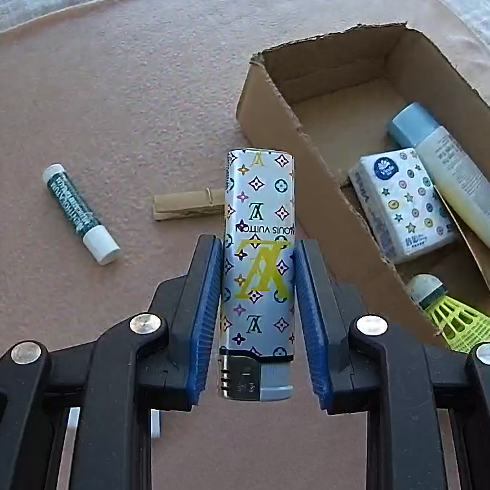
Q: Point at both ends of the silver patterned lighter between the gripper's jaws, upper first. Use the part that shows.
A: (263, 148) and (253, 401)
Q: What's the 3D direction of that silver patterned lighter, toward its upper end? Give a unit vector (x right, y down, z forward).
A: [0.05, -0.98, 0.17]
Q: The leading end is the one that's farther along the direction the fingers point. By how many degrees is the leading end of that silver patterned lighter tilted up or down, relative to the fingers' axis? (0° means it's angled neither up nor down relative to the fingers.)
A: 50 deg up
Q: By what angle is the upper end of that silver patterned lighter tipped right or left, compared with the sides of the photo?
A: 2 deg right
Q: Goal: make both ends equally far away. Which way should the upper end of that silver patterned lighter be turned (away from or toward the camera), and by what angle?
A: turn it 6 deg toward the camera
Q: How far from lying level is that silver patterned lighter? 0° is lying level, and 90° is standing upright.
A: 11 deg
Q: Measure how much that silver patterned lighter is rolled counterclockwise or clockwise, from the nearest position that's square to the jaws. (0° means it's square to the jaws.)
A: 3 deg clockwise
